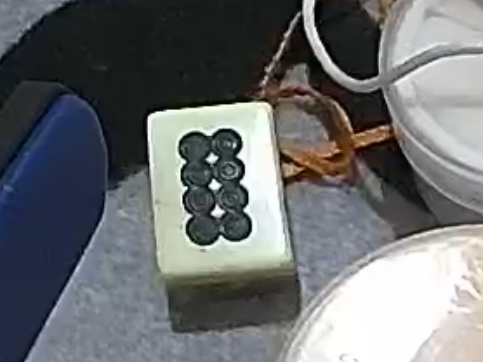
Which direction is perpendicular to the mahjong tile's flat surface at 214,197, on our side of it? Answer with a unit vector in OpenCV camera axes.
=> [-0.11, -0.38, -0.92]
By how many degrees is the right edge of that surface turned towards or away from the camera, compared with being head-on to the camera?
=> towards by 8 degrees
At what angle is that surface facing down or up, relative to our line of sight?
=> up by 22 degrees
